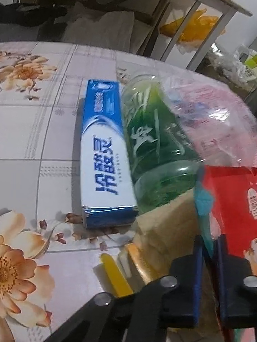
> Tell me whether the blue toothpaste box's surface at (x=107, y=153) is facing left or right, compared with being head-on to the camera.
right
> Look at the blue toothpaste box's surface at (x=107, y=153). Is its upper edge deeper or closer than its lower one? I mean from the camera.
deeper
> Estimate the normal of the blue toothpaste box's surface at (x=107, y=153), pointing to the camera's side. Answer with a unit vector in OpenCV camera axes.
(0.24, -0.63, -0.73)
